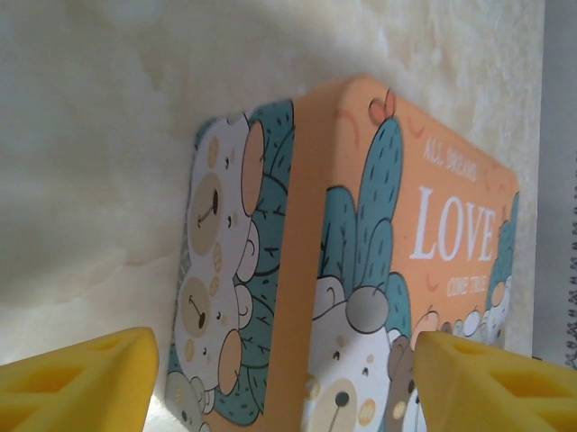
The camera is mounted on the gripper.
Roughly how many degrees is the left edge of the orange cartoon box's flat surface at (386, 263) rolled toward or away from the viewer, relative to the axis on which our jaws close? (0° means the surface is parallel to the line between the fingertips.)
Toward the viewer by 43°.
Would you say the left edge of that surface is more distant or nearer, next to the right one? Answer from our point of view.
Nearer.
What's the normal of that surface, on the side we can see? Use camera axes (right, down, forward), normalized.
(0.69, 0.07, -0.72)
